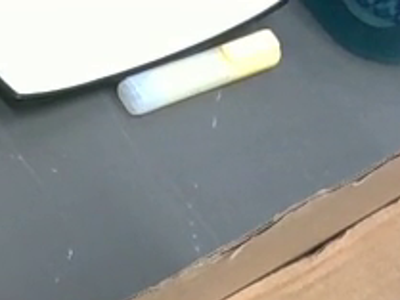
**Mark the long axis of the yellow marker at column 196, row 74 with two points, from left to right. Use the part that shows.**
column 120, row 101 and column 279, row 46

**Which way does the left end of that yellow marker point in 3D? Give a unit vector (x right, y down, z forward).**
(-0.75, 0.24, -0.62)

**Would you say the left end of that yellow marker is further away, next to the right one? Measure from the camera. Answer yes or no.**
No.

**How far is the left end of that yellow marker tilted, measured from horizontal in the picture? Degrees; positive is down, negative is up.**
19

